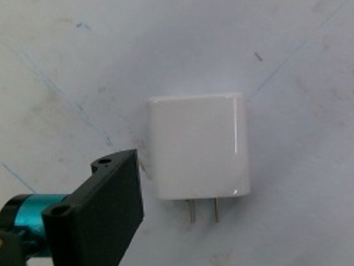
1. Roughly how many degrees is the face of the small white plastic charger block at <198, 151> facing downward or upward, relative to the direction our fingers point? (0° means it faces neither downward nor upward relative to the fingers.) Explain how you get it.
Normal (right, down, forward): (-0.21, -0.05, -0.98)
Fingers: (0.17, -0.21, 0.96)
Result: 15 degrees up
